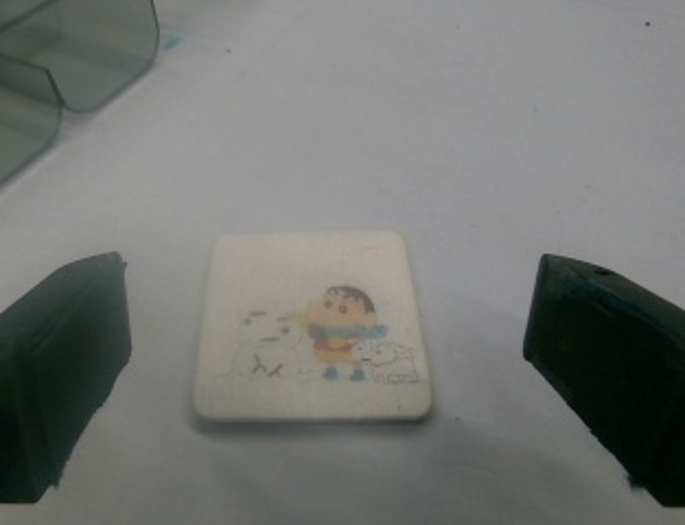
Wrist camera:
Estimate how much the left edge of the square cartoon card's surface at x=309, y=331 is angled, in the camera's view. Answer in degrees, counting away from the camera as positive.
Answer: -1
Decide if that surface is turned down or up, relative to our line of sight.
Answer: up
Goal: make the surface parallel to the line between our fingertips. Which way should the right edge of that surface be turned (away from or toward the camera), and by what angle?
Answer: turn it 2 degrees away from the camera
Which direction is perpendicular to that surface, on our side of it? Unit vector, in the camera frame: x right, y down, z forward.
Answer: (0.06, -0.62, -0.78)
